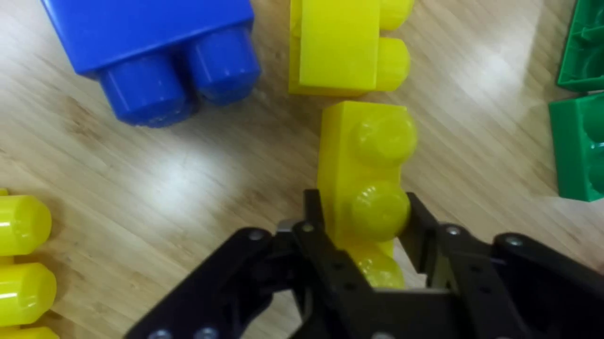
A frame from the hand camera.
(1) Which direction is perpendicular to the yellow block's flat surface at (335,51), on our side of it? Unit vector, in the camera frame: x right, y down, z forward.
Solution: (0.18, 0.10, -0.98)
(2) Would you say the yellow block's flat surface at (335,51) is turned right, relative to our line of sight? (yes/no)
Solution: Yes.
